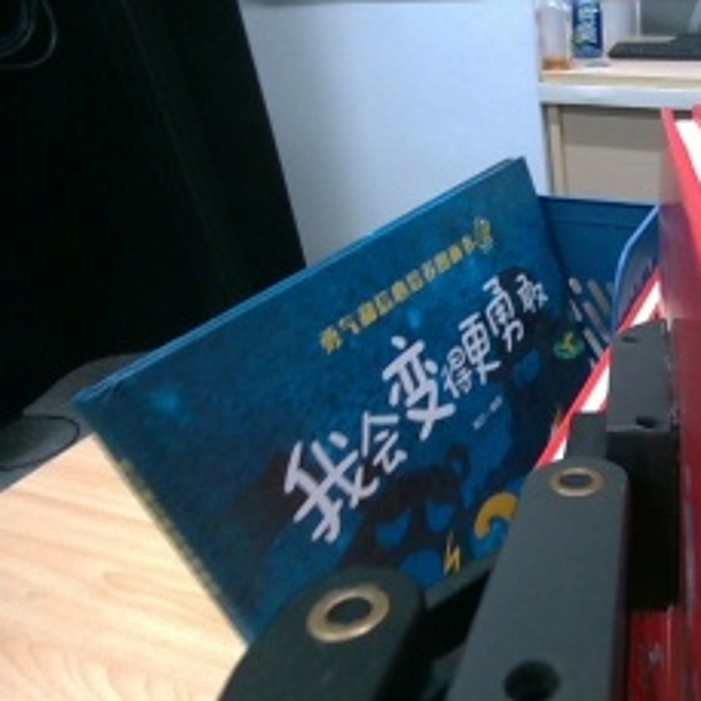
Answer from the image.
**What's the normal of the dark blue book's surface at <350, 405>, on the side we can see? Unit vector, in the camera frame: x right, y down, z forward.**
(0.67, -0.04, -0.74)

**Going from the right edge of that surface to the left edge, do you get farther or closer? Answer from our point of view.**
closer

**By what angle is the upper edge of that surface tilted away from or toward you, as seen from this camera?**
0 deg

